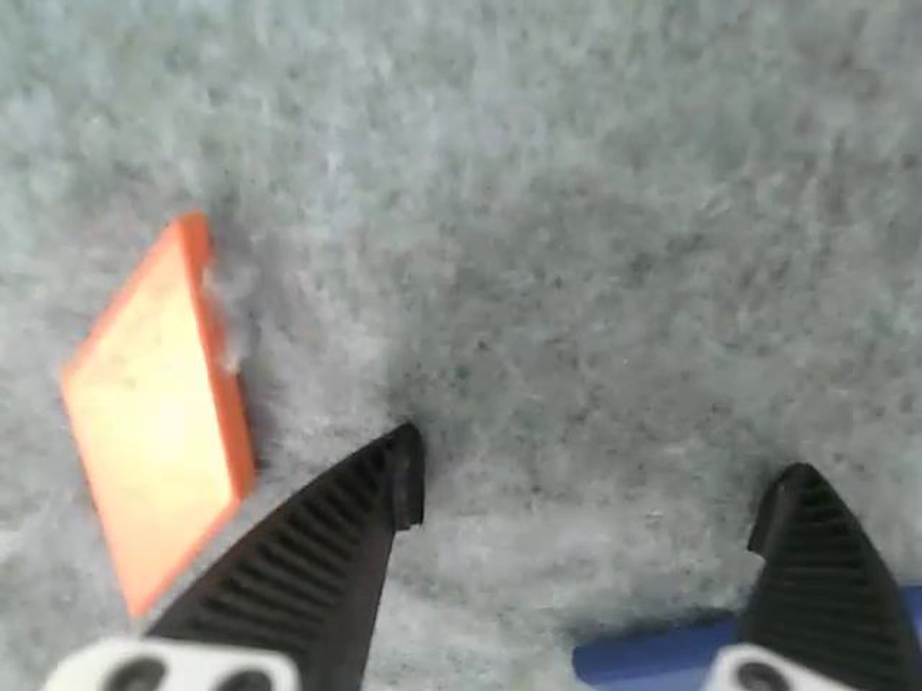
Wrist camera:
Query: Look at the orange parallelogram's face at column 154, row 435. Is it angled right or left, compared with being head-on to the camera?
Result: left
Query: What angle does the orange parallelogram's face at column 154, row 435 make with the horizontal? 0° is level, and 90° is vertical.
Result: 6 degrees
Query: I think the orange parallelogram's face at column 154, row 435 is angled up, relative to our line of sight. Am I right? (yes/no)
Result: no
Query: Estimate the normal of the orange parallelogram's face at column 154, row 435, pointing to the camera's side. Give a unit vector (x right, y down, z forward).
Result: x=-0.12, y=0.30, z=-0.95
